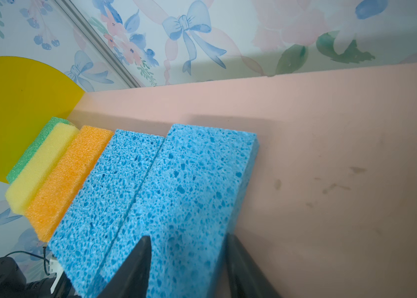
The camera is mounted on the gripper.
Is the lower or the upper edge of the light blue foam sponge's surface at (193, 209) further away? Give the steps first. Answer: Normal (right, down, forward): x=-0.32, y=-0.49, z=-0.81
Result: The upper edge
